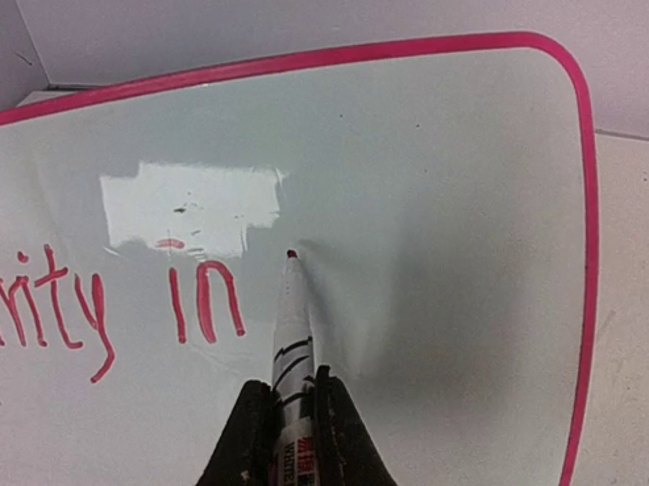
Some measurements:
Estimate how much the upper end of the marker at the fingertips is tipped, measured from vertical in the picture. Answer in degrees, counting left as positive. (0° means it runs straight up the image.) 0
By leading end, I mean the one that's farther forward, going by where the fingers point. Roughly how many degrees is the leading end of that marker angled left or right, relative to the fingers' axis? 0°
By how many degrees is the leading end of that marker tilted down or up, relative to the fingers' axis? 12° down
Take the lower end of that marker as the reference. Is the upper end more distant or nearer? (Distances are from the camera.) More distant
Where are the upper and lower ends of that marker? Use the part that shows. [293, 250] and [294, 485]
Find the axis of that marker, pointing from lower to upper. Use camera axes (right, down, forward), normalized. (-0.07, -0.40, 0.91)
